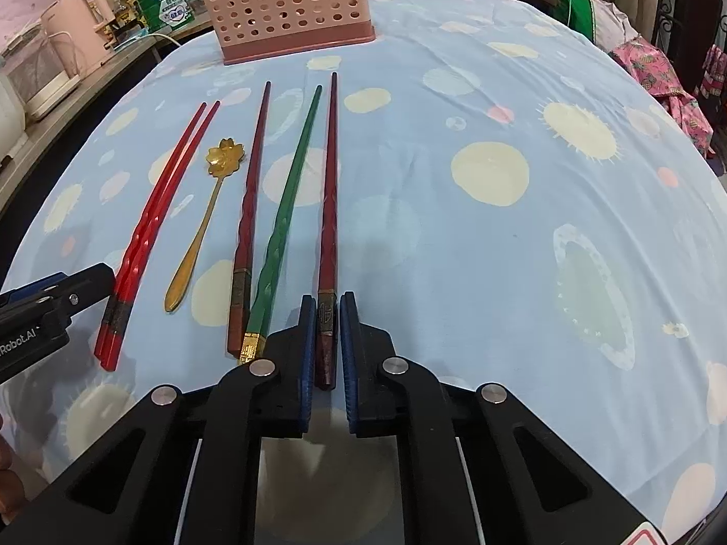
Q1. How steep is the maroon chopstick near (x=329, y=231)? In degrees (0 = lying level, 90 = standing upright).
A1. 0°

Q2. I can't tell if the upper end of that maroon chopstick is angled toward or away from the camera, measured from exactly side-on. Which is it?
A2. Away from the camera

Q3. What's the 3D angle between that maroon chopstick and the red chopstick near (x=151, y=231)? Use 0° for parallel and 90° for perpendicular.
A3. 1°

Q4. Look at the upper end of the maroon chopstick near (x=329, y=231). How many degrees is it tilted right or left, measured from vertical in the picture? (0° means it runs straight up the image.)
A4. Right by 2°

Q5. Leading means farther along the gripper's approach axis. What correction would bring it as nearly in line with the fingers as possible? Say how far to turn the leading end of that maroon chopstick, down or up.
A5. Turn it down by 37°

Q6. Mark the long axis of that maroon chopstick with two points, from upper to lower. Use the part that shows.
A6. (x=333, y=72) and (x=324, y=389)

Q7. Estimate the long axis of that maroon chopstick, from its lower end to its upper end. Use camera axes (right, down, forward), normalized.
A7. [-0.04, -0.87, 0.50]

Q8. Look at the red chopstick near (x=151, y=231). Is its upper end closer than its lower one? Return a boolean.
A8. False

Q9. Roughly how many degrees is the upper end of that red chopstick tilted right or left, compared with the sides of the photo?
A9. Right by 23°

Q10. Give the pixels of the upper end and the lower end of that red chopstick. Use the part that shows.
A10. (x=219, y=101) and (x=106, y=370)

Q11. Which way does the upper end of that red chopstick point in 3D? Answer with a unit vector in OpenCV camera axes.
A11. [-0.02, -0.86, 0.50]

